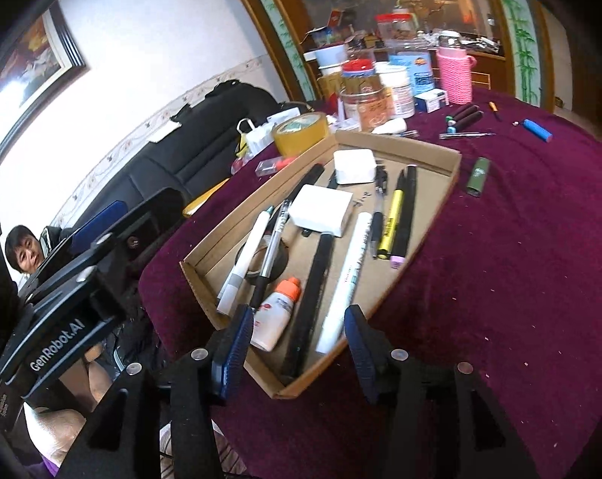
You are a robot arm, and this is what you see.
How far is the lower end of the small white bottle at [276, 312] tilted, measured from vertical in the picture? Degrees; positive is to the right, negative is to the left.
-28
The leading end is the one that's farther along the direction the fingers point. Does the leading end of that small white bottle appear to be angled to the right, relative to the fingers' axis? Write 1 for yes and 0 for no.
1
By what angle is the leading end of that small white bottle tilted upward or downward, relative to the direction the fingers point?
38 degrees up
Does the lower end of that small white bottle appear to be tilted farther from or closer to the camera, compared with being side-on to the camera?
Closer
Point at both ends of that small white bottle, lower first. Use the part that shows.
[257, 348] and [295, 277]
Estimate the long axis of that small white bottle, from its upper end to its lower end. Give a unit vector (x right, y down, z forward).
x=-0.40, y=0.70, z=-0.58
